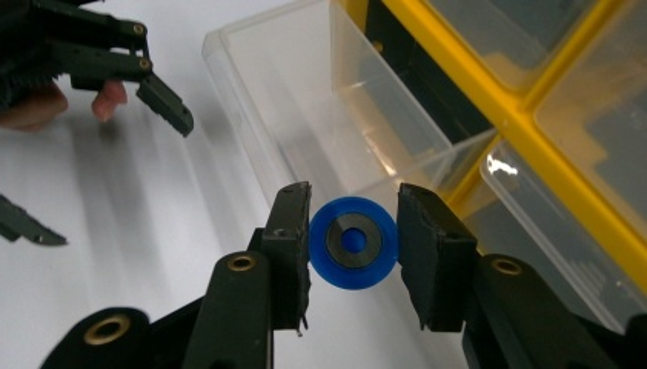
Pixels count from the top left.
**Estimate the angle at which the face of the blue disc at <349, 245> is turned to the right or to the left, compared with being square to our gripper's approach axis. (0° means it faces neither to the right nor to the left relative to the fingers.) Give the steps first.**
Normal (right, down, forward): (0.00, -0.10, -1.00)
Fingers: (-0.01, -0.30, 0.96)
Result: Left by 1°.

